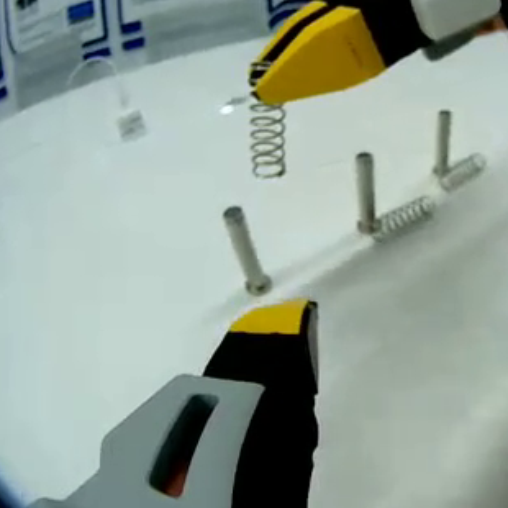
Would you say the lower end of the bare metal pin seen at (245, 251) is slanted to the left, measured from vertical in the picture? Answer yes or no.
No.
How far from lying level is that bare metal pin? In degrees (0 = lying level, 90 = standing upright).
89°.
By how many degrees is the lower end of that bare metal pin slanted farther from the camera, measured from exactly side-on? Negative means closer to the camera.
42
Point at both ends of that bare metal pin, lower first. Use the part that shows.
(262, 294) and (230, 207)
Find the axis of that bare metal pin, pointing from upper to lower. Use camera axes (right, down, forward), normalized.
x=0.24, y=0.70, z=0.67
